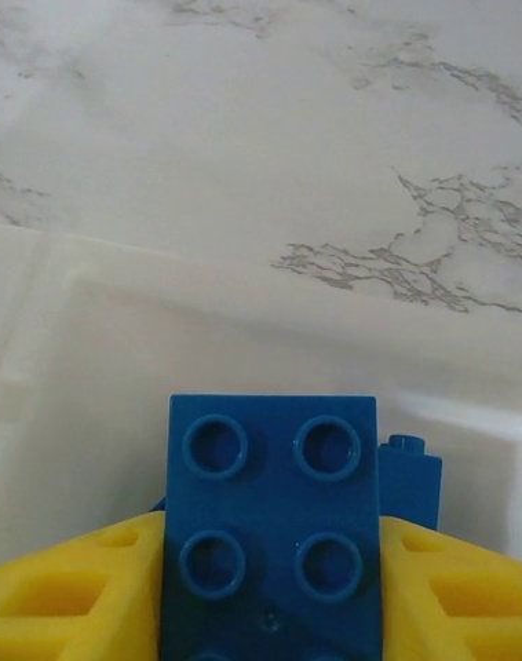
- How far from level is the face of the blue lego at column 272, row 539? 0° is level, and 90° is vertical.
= 8 deg
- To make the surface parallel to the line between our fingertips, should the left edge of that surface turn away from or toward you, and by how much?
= turn it toward me by 2 deg
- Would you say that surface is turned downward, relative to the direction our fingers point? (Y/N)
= N
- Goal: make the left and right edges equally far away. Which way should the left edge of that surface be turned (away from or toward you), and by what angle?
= turn it toward me by 3 deg
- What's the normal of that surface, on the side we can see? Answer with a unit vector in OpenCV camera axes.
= x=-0.07, y=-0.20, z=-0.98
